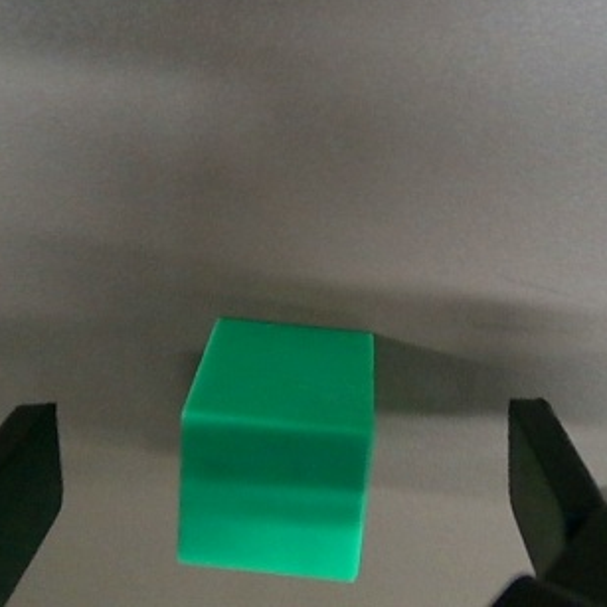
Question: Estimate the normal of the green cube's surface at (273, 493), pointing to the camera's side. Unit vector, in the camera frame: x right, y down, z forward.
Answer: x=-0.09, y=0.41, z=-0.91

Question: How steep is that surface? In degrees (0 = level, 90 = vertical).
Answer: 5°

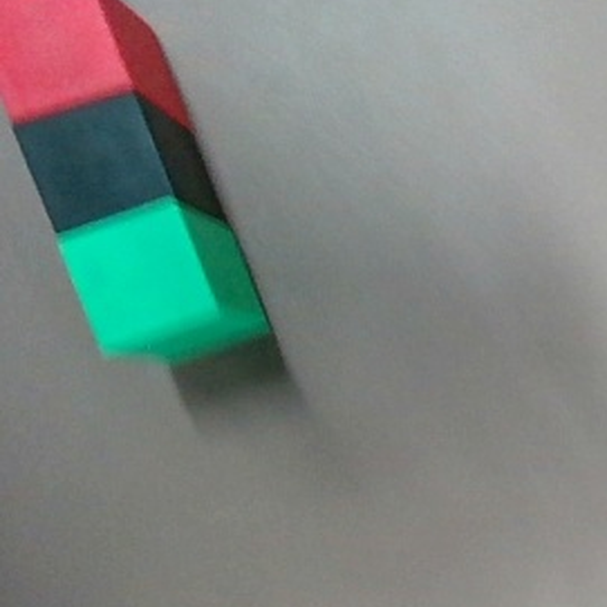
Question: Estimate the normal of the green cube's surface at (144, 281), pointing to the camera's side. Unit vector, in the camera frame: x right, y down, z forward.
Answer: x=-0.33, y=-0.22, z=-0.92

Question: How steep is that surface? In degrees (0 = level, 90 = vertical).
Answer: 4°

